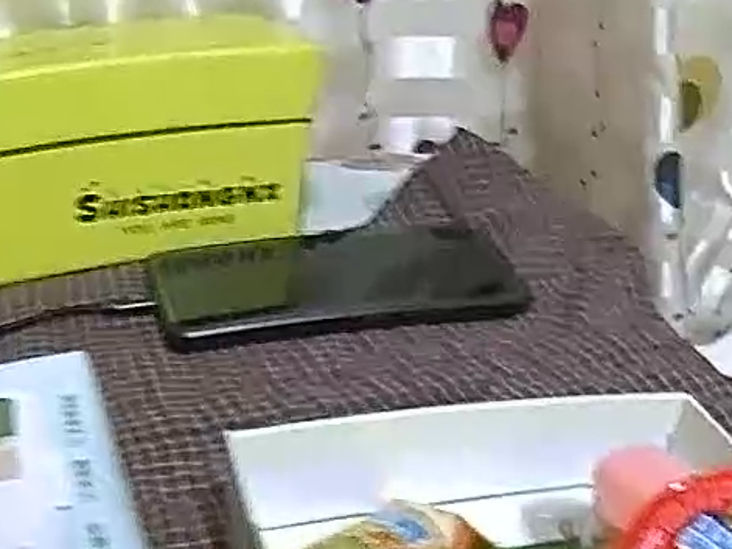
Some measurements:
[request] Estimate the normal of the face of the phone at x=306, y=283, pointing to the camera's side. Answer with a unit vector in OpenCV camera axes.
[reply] [0.12, -0.89, -0.45]
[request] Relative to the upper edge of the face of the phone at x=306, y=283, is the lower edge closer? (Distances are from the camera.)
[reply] Yes.
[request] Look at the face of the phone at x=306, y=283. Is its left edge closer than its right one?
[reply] Yes.
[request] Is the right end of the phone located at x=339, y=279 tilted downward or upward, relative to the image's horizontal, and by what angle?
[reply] Upward by 6°.
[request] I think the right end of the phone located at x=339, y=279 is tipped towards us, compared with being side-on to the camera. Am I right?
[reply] No.
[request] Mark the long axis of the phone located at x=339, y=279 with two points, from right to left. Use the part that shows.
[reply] x=530, y=264 and x=151, y=307
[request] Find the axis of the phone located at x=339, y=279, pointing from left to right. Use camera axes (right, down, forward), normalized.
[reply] [0.93, -0.08, 0.37]
